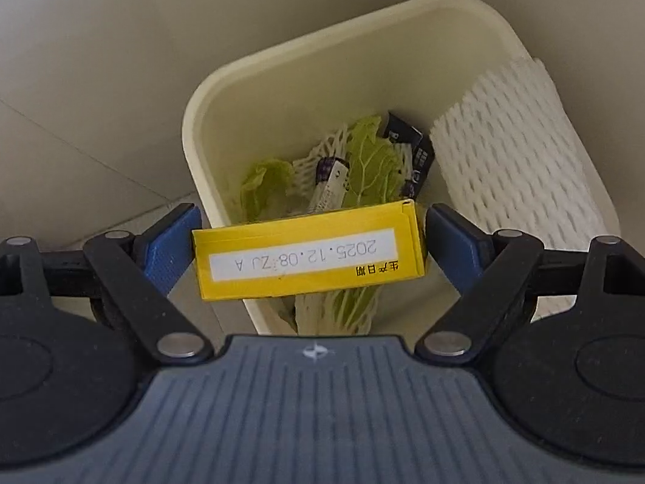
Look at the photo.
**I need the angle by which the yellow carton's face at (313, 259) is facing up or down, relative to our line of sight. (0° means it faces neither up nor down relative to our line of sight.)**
12° down

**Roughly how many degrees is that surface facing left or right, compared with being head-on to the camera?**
9° left

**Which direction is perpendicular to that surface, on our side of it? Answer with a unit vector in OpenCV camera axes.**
(-0.13, 0.16, -0.98)

